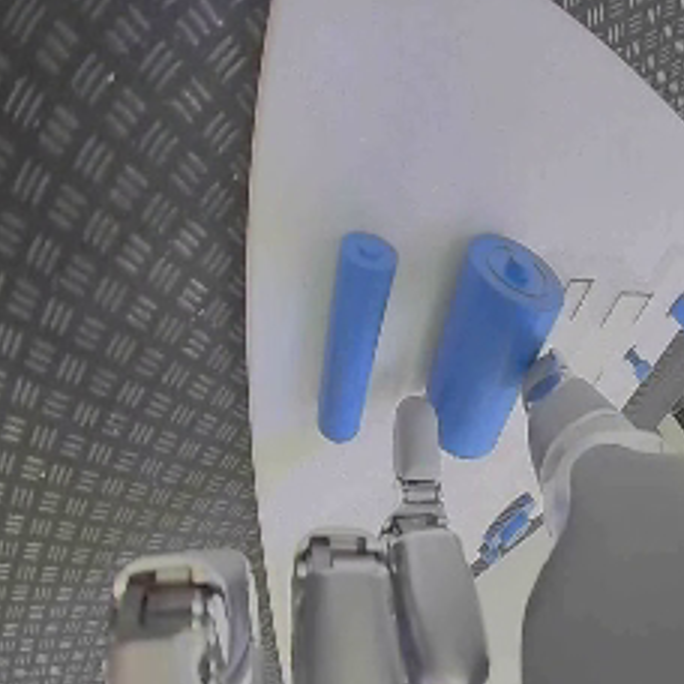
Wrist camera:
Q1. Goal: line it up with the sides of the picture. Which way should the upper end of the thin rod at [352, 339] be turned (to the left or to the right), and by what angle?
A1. turn it left by 11 deg

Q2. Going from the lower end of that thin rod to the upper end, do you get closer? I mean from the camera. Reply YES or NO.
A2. YES

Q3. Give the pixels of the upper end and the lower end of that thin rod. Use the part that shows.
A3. [374, 236] and [334, 441]

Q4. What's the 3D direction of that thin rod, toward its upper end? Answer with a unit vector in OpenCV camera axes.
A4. [0.17, -0.82, -0.54]

